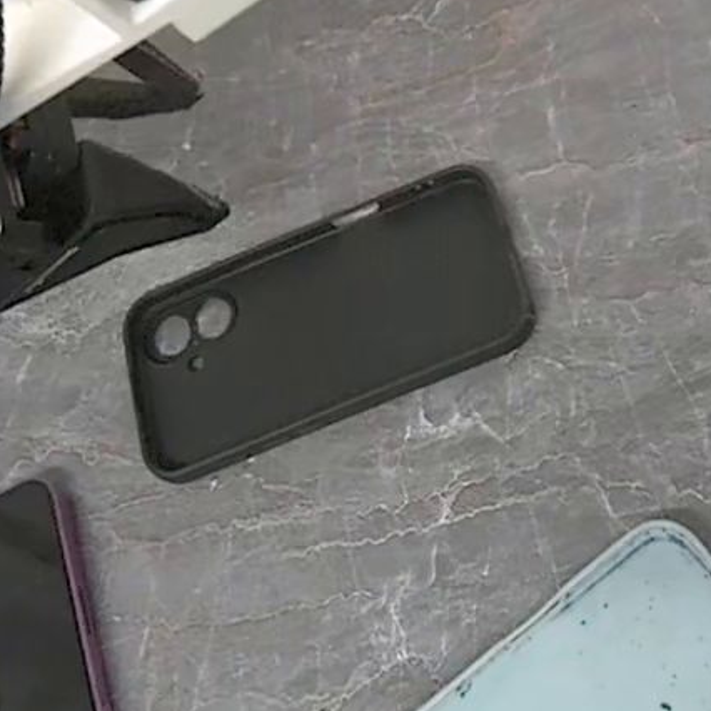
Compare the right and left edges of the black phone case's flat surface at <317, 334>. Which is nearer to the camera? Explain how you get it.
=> Normal (right, down, forward): (-0.35, -0.43, -0.83)
Result: The right edge
